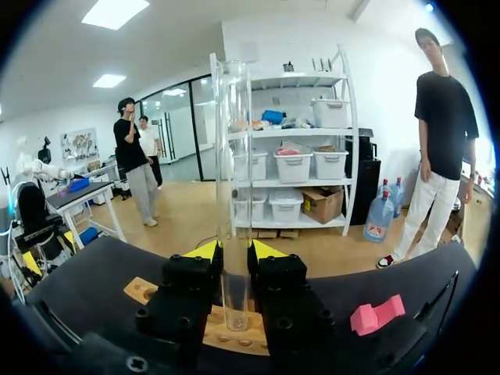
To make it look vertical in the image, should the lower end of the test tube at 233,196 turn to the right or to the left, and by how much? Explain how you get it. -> Ends: lower 236,330; upper 234,61
Result: 0°
